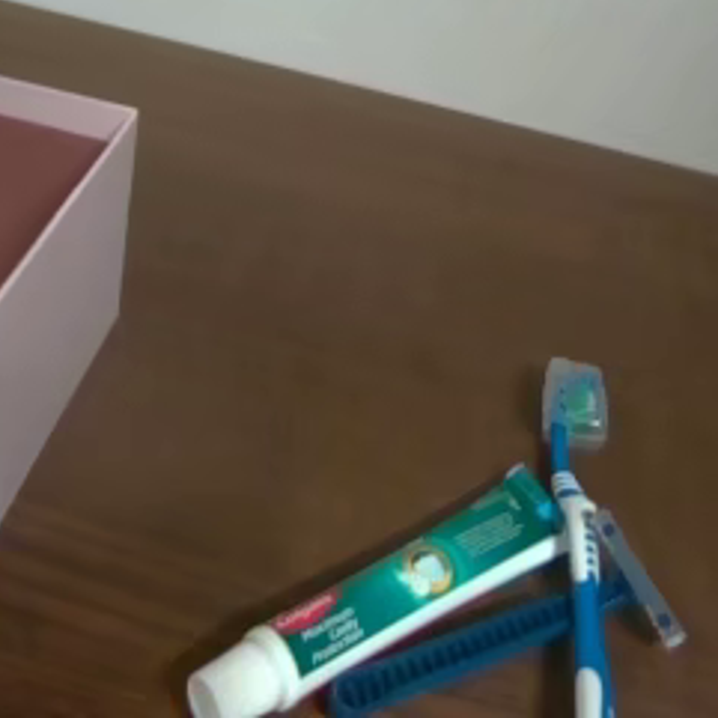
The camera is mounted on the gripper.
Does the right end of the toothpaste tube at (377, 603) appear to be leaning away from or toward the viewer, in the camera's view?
away from the viewer

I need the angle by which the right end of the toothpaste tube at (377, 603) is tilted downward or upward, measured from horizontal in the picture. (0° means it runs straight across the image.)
29 degrees upward

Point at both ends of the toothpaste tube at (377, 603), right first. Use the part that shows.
(554, 506) and (189, 705)

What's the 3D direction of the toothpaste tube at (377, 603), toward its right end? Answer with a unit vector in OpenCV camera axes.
[0.73, -0.23, 0.64]

